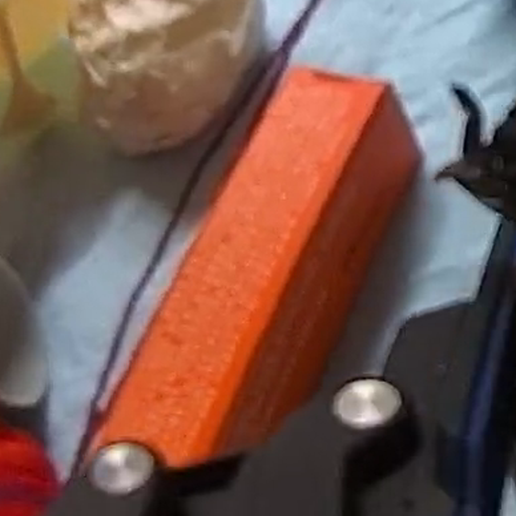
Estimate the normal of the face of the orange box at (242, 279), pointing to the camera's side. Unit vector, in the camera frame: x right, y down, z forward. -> (-0.47, -0.43, -0.77)
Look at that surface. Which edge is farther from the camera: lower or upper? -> upper
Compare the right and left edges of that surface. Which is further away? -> left
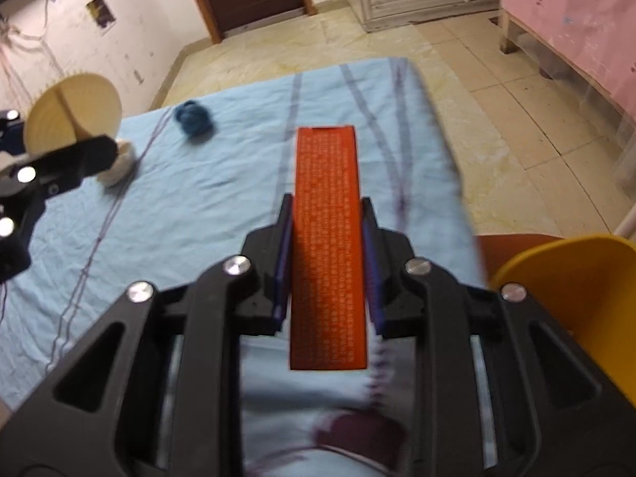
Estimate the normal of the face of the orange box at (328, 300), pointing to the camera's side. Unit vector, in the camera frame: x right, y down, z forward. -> (-0.03, -0.23, -0.97)
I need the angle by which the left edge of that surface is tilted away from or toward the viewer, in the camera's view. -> 0°
